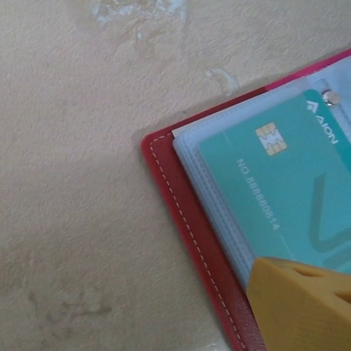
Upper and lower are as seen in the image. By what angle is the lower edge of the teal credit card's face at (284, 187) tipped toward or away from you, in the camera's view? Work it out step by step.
Normal (right, down, forward): [0.30, -0.12, -0.95]
Result: Toward me by 7°.

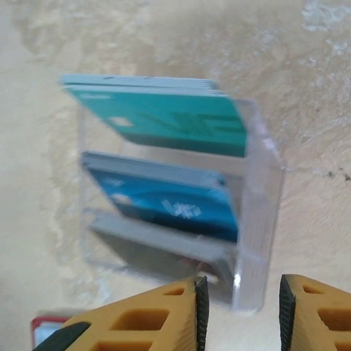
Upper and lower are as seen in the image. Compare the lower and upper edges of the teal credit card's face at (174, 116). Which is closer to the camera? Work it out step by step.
Normal (right, down, forward): [-0.34, 0.90, -0.29]
Result: The upper edge.

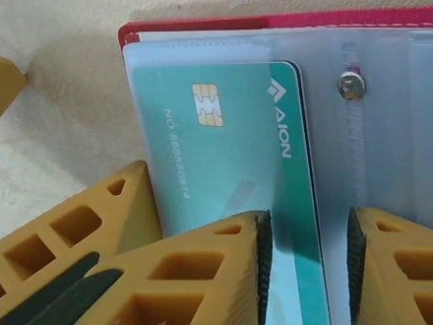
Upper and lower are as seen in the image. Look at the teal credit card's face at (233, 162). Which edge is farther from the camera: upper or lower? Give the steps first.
Normal (right, down, forward): [-0.60, 0.44, -0.67]
Result: The lower edge.

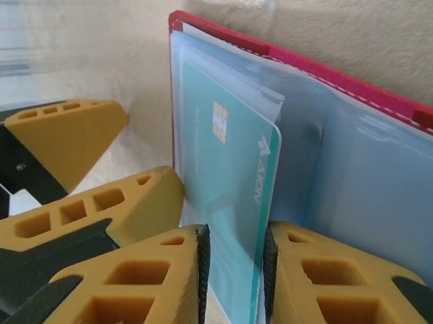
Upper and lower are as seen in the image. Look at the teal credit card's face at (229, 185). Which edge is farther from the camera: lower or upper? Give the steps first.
Normal (right, down, forward): [-0.88, 0.23, -0.42]
Result: The lower edge.

